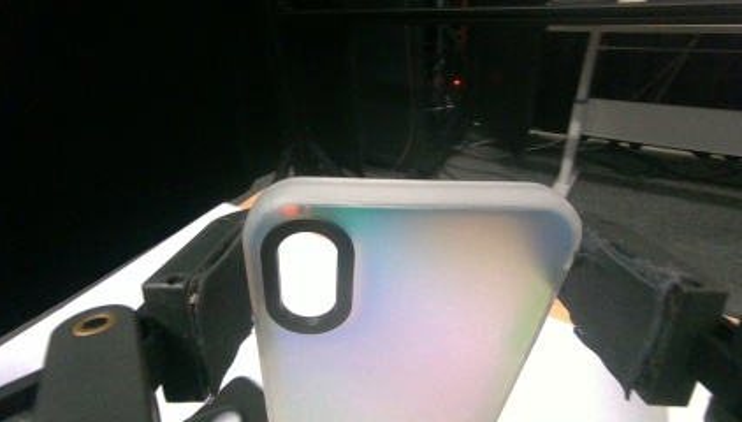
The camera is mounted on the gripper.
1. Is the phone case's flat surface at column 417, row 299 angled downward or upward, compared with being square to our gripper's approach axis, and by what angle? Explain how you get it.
Normal (right, down, forward): x=0.06, y=0.50, z=-0.87
Fingers: x=-0.01, y=-0.31, z=0.95
Result: 12 degrees down.
